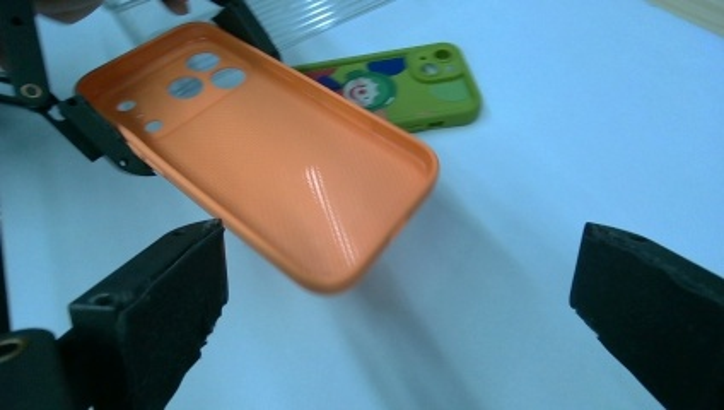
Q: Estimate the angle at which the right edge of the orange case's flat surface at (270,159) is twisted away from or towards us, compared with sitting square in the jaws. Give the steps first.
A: Normal (right, down, forward): x=0.01, y=-0.49, z=-0.87
Line between the fingertips: x=1.00, y=0.01, z=0.01
Result: 0°
